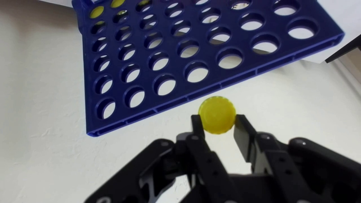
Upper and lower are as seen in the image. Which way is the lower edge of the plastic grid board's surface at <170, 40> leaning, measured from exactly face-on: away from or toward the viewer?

Toward.

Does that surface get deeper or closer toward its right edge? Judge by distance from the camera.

Closer.

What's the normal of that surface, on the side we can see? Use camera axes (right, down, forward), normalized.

[-0.32, -0.38, -0.87]

